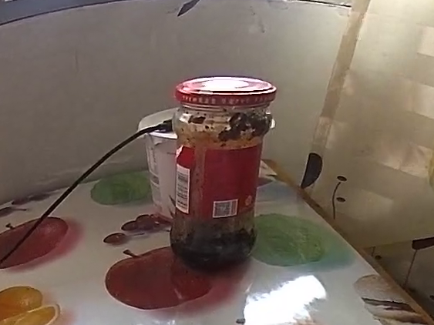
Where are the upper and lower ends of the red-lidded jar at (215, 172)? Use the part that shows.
(224, 77) and (212, 269)
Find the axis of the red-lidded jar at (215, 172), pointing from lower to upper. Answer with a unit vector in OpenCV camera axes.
x=0.02, y=-0.95, z=-0.32
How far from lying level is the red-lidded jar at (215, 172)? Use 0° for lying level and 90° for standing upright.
88°
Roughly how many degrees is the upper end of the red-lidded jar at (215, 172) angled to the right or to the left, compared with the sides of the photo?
4° right
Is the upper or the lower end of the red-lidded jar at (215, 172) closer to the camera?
Upper
